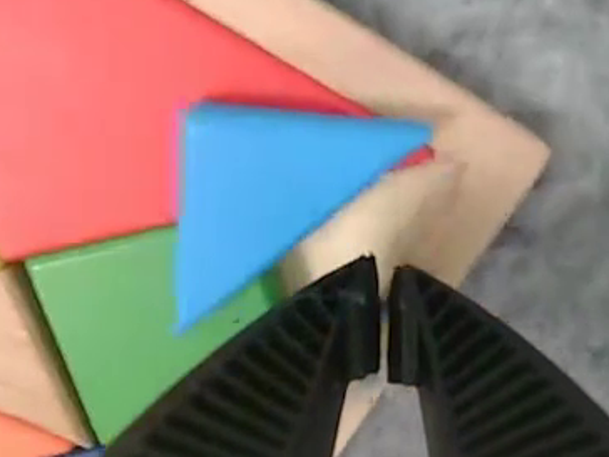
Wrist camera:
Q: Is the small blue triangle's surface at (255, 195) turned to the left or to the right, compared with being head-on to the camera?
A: To the left
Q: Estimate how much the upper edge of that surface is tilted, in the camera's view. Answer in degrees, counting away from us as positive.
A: -24
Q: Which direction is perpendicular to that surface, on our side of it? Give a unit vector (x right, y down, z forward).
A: (-0.08, 0.45, -0.89)
